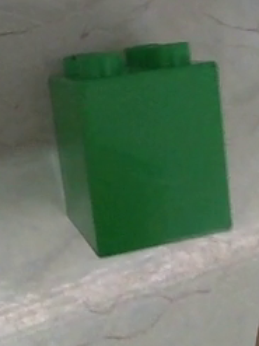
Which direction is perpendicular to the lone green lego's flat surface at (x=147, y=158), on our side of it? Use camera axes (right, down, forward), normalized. (0.29, 0.21, -0.93)
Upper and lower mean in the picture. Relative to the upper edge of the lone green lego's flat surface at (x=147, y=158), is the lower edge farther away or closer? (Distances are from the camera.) farther away
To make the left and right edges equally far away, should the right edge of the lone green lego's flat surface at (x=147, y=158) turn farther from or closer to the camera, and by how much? turn it 19 degrees closer to the camera
